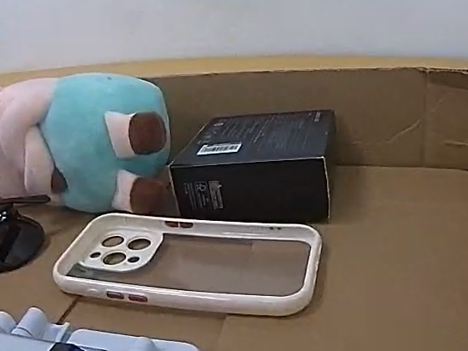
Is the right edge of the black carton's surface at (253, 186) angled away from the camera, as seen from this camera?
No.
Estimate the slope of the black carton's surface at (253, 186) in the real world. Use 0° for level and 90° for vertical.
87°.
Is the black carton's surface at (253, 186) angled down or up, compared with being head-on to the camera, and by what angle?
24° down.
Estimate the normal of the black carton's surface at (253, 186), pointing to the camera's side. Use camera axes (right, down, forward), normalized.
x=-0.22, y=0.39, z=-0.90
